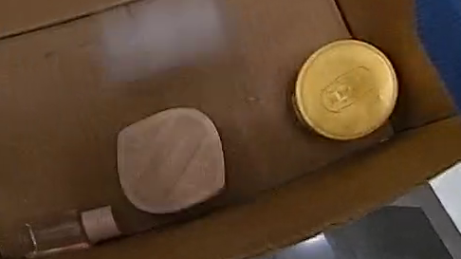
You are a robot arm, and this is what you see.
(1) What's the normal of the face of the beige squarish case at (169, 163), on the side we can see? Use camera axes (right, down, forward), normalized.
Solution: [-0.01, -0.02, -1.00]
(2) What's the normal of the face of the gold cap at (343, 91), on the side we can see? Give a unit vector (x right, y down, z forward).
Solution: [-0.07, -0.01, -1.00]
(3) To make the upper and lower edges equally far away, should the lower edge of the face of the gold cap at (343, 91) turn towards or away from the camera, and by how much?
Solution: Turn it away from the camera by 4°.
